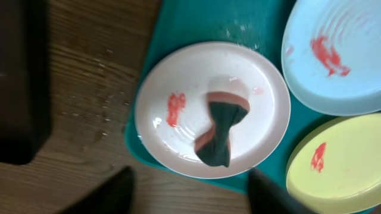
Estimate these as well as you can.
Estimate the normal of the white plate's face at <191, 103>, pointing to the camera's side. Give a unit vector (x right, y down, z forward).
(0.00, 0.44, -0.90)
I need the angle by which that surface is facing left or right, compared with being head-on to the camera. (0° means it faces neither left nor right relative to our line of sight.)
0°
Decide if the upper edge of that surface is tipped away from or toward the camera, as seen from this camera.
toward
